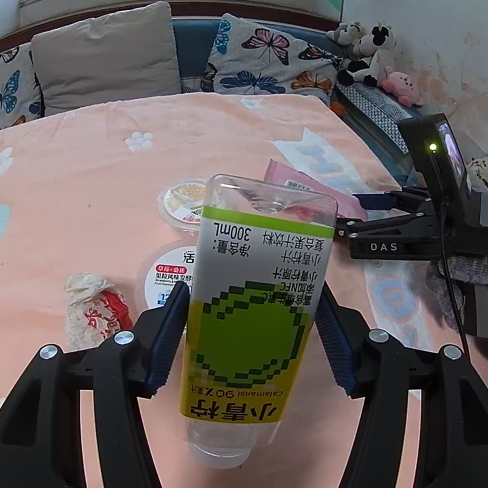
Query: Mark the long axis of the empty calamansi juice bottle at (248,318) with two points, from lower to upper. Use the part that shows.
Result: (221,452) and (273,181)
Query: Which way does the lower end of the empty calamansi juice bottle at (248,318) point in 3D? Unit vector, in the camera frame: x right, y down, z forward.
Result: x=-0.16, y=0.97, z=0.20
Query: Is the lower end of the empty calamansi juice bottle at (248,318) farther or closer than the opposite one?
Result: Farther.
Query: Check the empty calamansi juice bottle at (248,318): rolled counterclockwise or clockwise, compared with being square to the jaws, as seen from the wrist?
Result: Clockwise.
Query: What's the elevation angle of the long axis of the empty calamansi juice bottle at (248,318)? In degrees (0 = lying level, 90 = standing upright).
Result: 47°.
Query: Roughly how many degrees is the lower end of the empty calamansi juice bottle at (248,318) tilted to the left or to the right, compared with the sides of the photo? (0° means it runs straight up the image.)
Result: 11° to the left.
